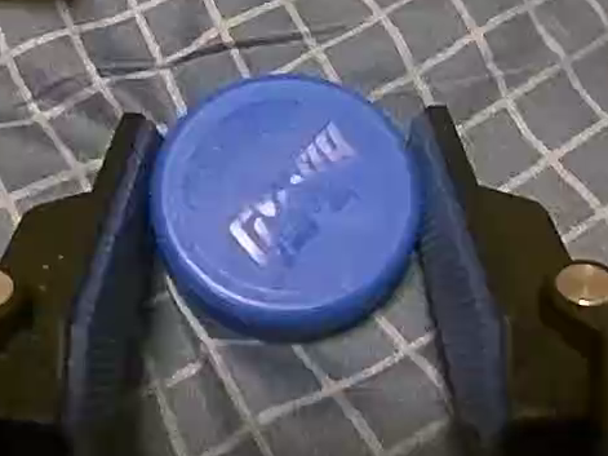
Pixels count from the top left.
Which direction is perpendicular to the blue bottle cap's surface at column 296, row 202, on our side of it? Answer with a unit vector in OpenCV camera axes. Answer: [0.04, -0.24, -0.97]
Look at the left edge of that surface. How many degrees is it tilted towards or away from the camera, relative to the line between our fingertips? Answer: towards by 1°
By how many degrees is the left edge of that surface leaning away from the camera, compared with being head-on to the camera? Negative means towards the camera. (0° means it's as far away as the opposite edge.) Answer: -2
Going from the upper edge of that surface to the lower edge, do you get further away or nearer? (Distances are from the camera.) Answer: nearer
